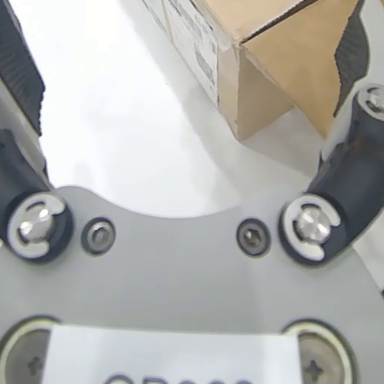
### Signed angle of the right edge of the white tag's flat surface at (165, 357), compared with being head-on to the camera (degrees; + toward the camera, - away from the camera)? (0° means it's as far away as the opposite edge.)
5

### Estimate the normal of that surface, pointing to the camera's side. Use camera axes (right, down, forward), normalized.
[-0.02, -0.13, -0.99]

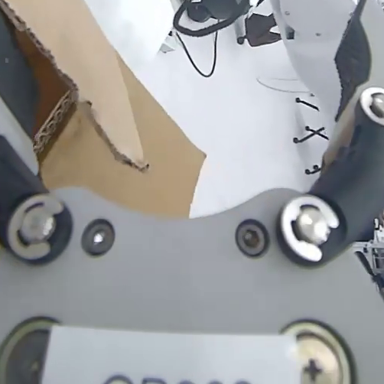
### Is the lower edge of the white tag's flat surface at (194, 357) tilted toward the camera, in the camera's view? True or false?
true

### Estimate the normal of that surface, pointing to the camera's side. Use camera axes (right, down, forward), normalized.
[0.01, -0.48, -0.88]

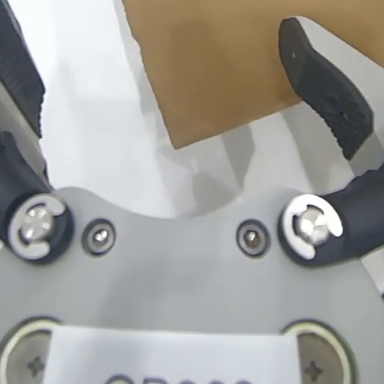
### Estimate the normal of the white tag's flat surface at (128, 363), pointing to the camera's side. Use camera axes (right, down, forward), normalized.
[0.03, -0.35, -0.94]

